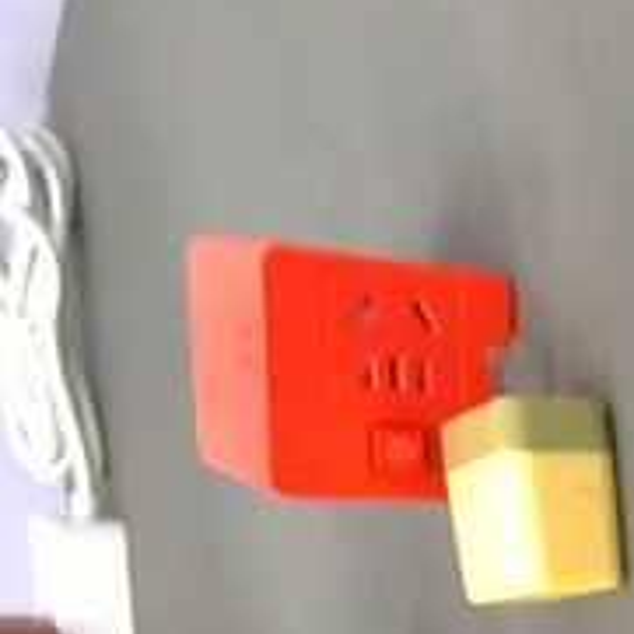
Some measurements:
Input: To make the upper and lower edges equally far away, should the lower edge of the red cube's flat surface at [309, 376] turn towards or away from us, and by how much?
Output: Turn it towards us by 3°
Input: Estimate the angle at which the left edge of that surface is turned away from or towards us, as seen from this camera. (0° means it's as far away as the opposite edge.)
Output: Towards by 16°
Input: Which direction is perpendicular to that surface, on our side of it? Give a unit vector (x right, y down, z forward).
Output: x=0.28, y=0.02, z=-0.96
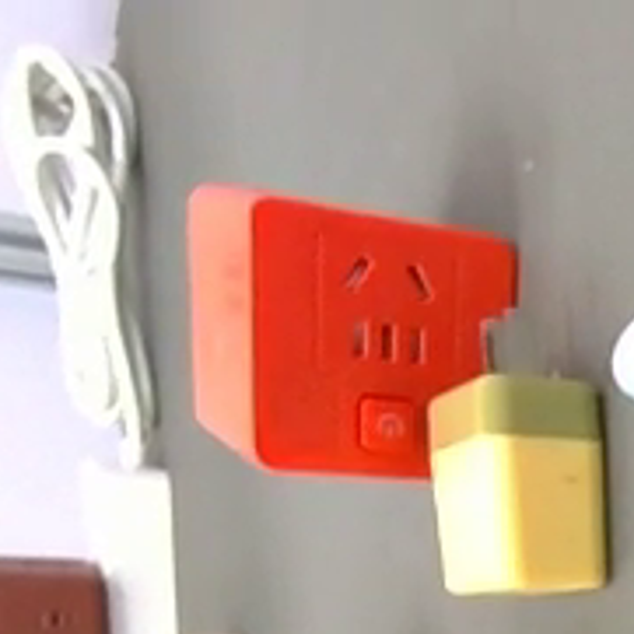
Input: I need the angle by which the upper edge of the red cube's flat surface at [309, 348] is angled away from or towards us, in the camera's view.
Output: Towards by 4°
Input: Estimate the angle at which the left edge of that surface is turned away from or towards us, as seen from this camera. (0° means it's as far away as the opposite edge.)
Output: Towards by 12°
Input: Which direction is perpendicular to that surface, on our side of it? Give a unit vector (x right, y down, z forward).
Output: x=0.22, y=0.06, z=-0.97
